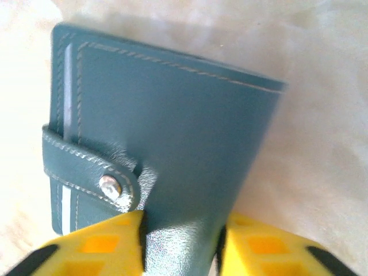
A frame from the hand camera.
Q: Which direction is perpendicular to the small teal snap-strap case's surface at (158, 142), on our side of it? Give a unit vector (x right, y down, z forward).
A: [-0.31, 0.25, -0.92]
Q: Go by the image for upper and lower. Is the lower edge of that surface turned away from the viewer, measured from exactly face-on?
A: Yes
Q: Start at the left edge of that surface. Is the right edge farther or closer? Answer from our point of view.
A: Closer
